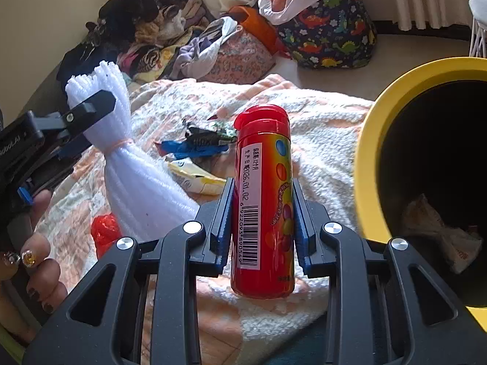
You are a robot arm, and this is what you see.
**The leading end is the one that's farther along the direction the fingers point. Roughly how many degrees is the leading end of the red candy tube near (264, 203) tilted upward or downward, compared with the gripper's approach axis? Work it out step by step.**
Ends: upper (263, 105); lower (264, 298)
Axis, lower to upper (right, down, forward): x=0.03, y=-0.97, z=0.26
Fingers: x=0.07, y=-0.47, z=0.88
Result: Upward by 47 degrees.

